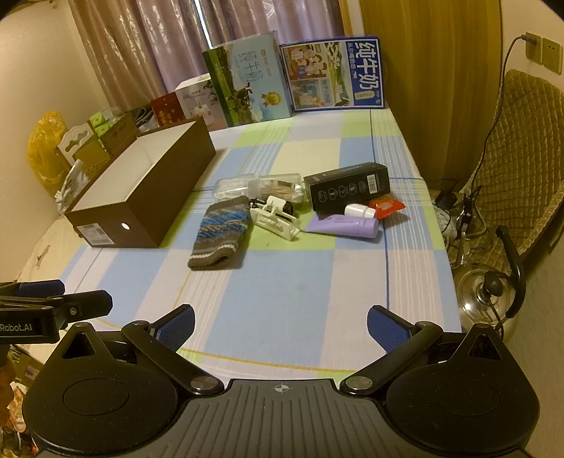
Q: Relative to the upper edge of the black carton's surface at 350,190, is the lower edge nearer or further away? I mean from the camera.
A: Further away.
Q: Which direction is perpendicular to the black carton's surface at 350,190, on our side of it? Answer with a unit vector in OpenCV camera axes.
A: [0.04, 0.35, -0.94]
